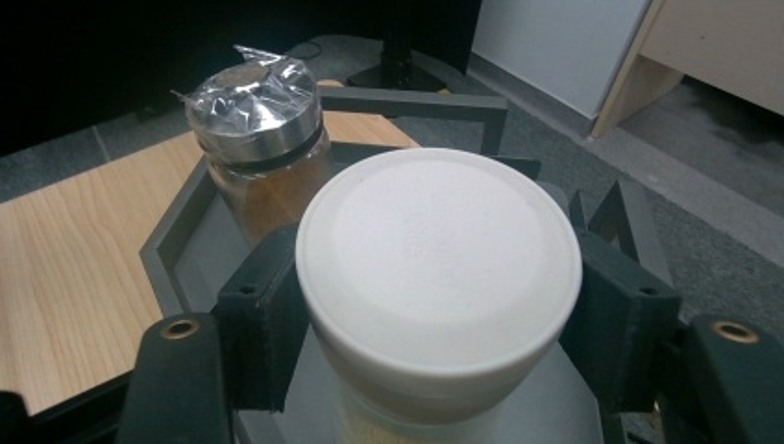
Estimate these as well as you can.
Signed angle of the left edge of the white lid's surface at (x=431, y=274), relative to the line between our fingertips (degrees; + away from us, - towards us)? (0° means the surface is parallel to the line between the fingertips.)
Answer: 0
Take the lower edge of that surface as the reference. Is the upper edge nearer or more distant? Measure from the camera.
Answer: More distant.
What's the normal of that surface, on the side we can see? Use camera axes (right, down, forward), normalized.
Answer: x=0.01, y=-0.63, z=-0.78
